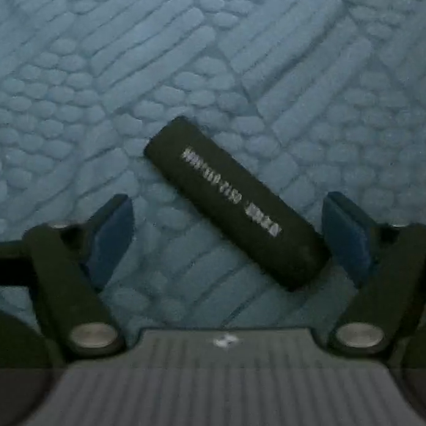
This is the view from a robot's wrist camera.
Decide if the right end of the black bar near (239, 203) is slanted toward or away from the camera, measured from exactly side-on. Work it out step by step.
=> Ends: right (319, 275); left (160, 130)
Axis, left to right (right, down, forward): (0.70, 0.67, -0.23)
Result: toward
